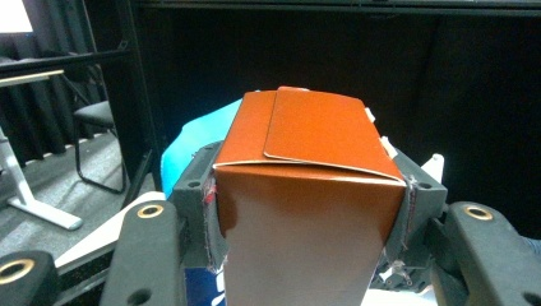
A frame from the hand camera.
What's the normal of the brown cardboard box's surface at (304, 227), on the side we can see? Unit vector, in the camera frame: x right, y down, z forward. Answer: x=-0.05, y=0.46, z=-0.88
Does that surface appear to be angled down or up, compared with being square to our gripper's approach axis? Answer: Down.
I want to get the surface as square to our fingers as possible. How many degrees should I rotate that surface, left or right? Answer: Turn it right by 3°.
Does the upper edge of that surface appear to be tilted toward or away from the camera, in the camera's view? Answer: Toward the camera.
